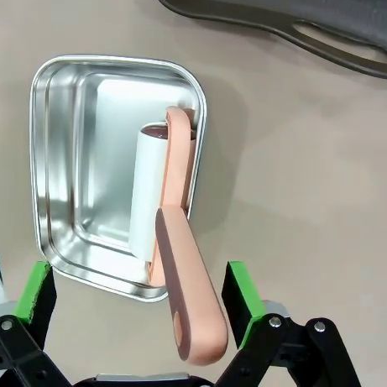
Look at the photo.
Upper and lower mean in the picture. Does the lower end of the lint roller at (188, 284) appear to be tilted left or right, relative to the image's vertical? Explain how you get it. Ends: lower (211, 363); upper (164, 205)
Result: Right
